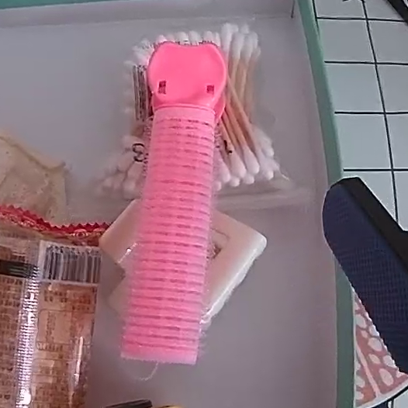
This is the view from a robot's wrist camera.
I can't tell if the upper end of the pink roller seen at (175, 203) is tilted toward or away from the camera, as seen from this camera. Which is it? Away from the camera.
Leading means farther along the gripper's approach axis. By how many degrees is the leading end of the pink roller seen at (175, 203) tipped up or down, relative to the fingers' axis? Up by 39 degrees.
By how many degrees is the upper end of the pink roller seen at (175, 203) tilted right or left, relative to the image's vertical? Right by 7 degrees.
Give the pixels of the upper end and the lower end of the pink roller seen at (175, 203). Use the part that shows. (191, 43) and (154, 361)
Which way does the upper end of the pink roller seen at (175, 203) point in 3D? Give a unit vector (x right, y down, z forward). [0.07, -0.95, 0.29]
